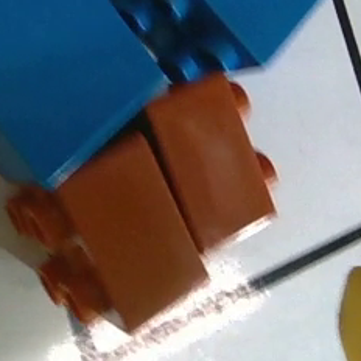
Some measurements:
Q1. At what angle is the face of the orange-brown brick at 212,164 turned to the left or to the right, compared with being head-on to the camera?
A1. 32 degrees to the right

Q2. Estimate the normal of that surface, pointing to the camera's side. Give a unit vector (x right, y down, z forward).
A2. (0.49, 0.04, -0.87)

